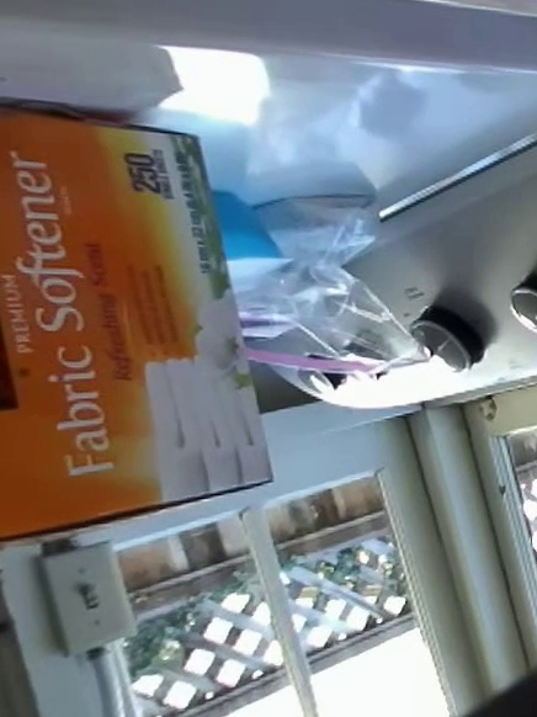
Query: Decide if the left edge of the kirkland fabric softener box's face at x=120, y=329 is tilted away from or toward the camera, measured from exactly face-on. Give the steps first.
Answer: Normal (right, down, forward): [0.52, -0.23, -0.82]
Result: Toward the camera.
